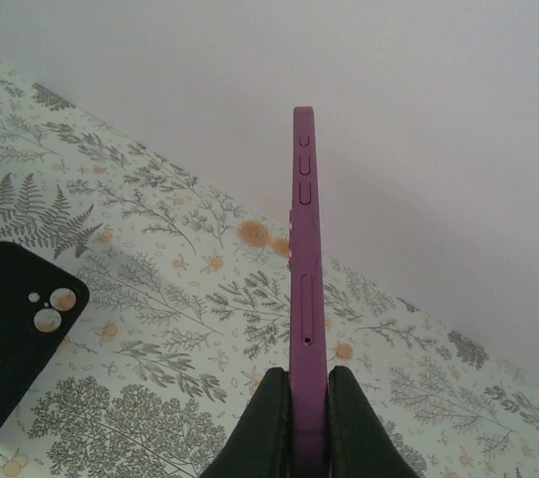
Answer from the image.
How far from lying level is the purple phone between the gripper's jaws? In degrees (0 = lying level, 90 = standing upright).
6°
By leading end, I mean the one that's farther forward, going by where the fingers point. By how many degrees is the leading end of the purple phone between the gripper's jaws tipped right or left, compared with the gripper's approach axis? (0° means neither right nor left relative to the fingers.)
left by 2°
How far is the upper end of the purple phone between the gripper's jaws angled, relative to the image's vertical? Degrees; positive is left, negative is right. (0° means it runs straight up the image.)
1
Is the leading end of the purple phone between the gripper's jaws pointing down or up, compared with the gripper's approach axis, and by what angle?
up by 19°
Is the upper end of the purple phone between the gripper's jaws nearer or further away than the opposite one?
further away
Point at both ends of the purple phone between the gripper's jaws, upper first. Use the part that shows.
(304, 106) and (310, 477)
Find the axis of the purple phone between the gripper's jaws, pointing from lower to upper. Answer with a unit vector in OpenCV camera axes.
(0.05, -0.69, 0.72)
